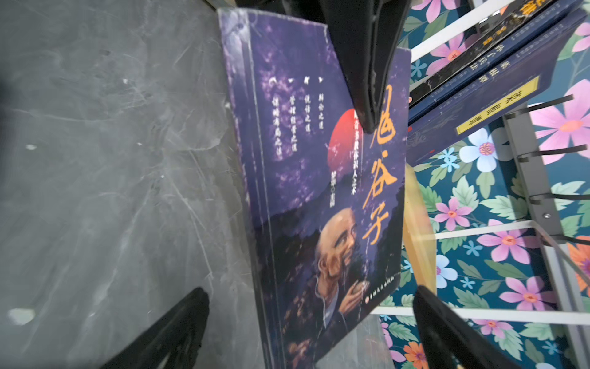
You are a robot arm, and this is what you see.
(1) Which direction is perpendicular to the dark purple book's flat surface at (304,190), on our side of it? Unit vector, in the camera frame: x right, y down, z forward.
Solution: [0.61, 0.27, -0.75]
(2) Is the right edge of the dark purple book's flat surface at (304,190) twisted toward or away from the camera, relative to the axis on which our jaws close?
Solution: away
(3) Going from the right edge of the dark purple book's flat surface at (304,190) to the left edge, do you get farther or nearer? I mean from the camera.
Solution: nearer
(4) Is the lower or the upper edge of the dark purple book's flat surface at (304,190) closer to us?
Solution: upper
